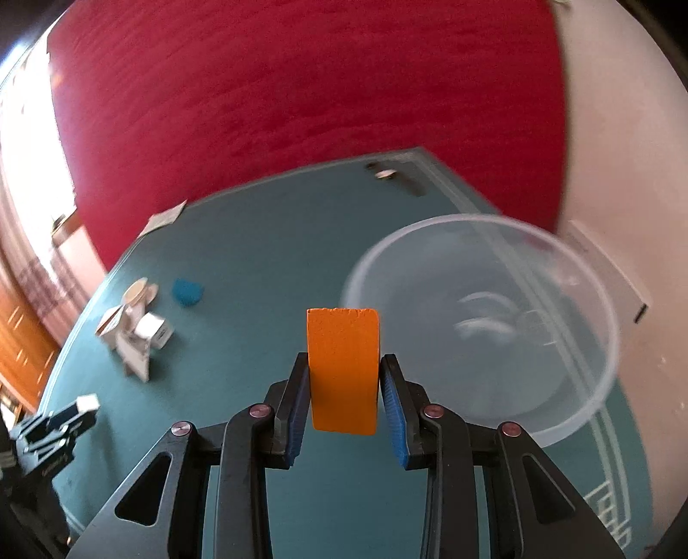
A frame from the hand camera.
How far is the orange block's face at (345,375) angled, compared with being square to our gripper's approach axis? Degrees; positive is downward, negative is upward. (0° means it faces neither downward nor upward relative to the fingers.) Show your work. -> Normal (right, down, forward): [-0.13, 0.09, -0.99]
Fingers: [0.00, -0.21, 0.98]
Result: -7
